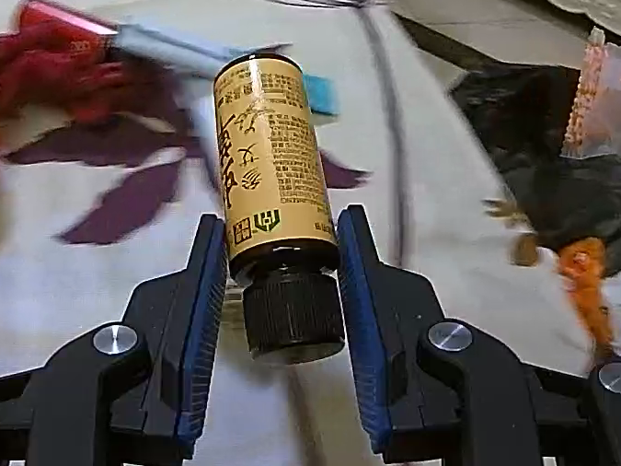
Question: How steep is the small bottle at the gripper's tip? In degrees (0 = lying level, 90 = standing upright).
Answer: 11°.

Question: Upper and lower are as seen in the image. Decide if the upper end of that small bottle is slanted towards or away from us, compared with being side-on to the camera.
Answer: Away.

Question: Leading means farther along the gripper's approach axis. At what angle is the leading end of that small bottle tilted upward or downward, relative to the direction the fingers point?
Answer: 40° up.

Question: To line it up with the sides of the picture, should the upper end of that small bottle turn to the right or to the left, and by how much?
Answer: Turn it 9° right.

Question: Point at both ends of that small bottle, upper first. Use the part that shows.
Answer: column 252, row 54 and column 299, row 362

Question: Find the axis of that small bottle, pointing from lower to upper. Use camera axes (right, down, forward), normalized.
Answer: (-0.17, -0.93, 0.34)

